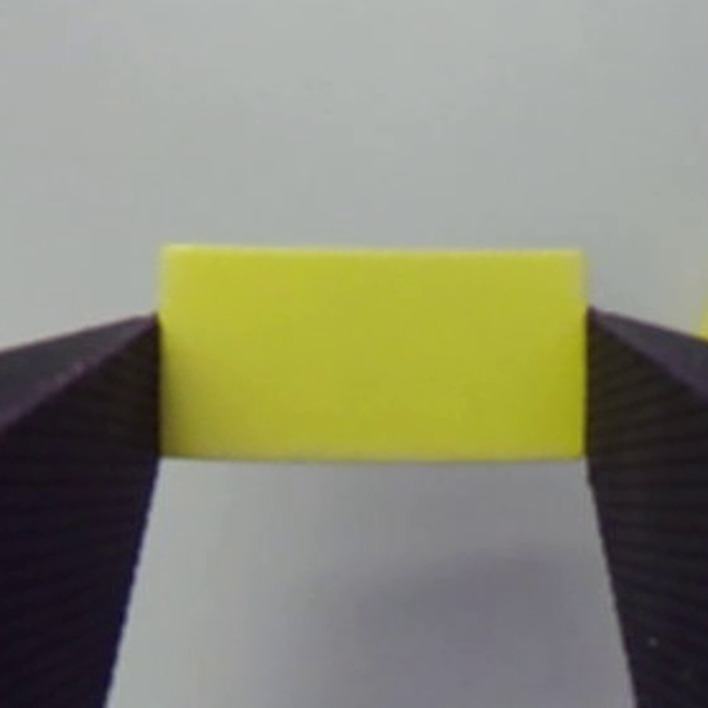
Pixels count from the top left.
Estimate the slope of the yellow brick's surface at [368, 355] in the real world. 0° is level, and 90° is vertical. 10 deg.
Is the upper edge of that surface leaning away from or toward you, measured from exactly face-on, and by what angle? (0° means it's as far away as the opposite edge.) Toward by 5 deg.
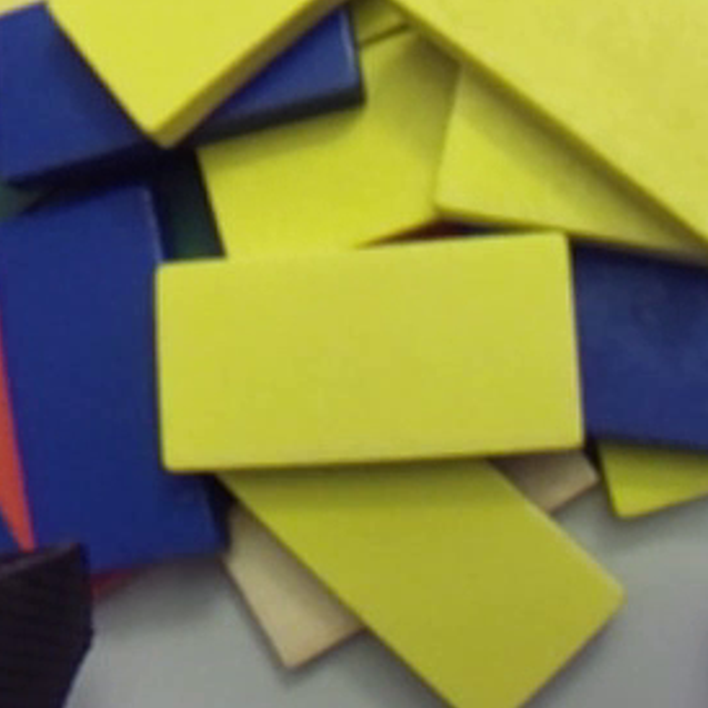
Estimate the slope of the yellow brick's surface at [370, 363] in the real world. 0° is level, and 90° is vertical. 0 deg.
